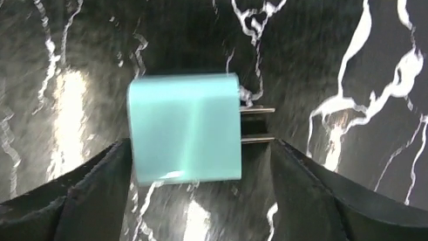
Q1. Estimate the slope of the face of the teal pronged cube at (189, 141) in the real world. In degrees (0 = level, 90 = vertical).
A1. 5 deg

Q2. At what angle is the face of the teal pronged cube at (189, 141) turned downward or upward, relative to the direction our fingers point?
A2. up by 40 deg

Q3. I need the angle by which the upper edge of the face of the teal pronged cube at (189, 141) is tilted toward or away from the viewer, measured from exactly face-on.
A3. toward by 16 deg

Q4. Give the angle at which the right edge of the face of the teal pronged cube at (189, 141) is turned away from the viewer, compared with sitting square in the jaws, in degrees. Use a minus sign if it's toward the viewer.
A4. 3

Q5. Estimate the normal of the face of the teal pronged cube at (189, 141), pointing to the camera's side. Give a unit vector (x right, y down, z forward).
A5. [0.08, 0.21, -0.97]

